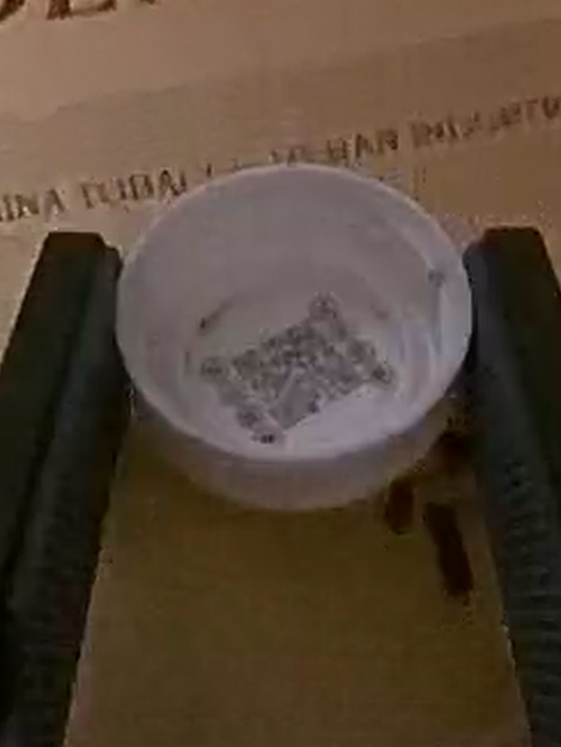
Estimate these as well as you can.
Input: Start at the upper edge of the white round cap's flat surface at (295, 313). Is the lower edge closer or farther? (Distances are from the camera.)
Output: closer
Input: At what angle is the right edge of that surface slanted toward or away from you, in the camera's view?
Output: 2 deg away
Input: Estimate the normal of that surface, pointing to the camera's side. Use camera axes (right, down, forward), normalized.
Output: (0.03, -0.18, -0.98)
